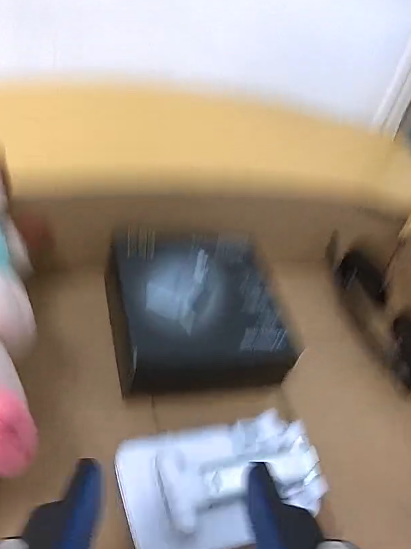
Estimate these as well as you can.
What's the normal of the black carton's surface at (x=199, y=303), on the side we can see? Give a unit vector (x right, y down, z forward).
(0.30, -0.69, -0.65)

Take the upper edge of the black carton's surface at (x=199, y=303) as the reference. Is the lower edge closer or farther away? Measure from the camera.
closer

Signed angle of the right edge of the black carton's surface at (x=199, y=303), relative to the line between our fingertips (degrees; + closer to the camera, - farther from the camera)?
-13

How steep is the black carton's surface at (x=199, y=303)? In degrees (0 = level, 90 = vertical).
3°

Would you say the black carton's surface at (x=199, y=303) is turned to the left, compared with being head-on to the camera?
nope

